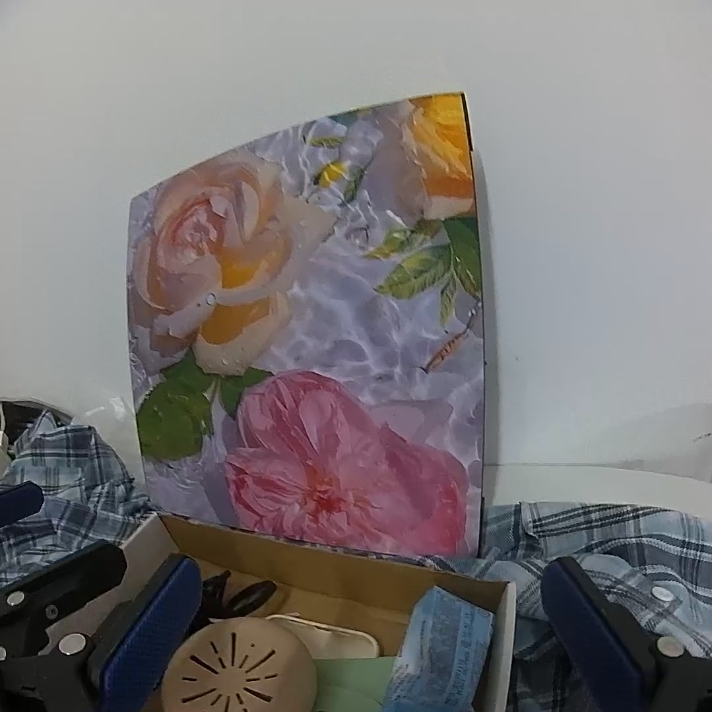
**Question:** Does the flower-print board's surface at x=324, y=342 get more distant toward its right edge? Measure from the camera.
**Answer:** no

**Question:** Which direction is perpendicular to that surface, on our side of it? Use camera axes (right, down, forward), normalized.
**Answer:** (-0.38, 0.03, -0.92)

